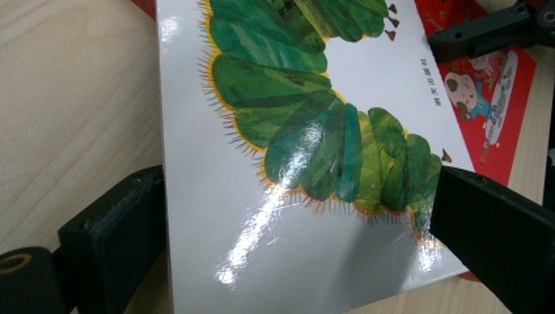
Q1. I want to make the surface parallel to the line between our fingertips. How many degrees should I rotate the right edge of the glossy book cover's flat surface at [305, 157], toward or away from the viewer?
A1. Turn it 21 degrees toward the viewer.

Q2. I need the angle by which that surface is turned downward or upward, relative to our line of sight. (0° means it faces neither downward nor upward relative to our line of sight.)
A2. 19 degrees up.

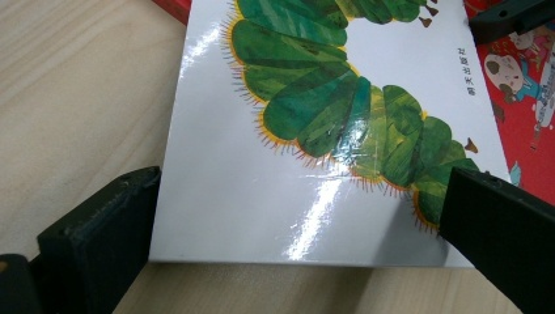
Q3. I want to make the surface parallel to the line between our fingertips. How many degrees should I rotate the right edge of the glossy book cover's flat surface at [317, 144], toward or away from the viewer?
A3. Turn it 12 degrees toward the viewer.

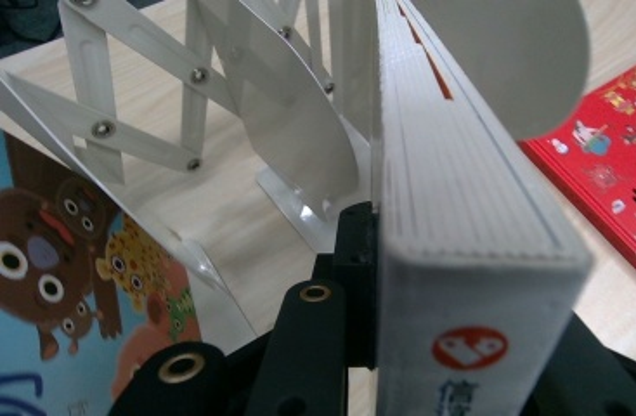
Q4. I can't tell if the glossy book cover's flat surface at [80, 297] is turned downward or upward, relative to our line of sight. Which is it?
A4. Up.

